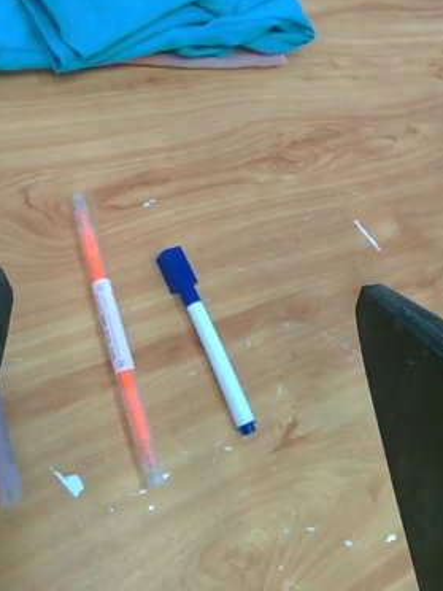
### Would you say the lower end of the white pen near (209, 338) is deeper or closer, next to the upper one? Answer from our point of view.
closer

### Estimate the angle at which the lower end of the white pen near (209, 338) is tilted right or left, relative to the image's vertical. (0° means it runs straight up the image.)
24 degrees right

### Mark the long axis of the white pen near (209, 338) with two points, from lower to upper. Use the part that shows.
(252, 433) and (168, 249)

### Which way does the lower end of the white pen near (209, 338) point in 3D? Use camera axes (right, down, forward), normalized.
x=0.42, y=0.88, z=-0.22

